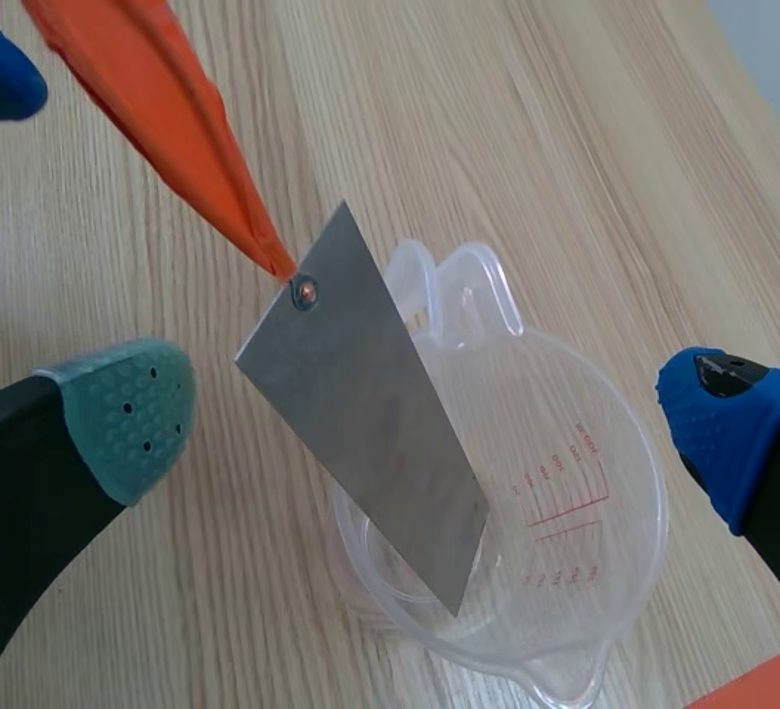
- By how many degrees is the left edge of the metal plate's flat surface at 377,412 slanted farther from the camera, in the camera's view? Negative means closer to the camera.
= -60
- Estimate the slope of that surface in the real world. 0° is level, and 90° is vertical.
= 55°.
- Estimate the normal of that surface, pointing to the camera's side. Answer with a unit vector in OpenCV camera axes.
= (0.86, 0.12, -0.49)
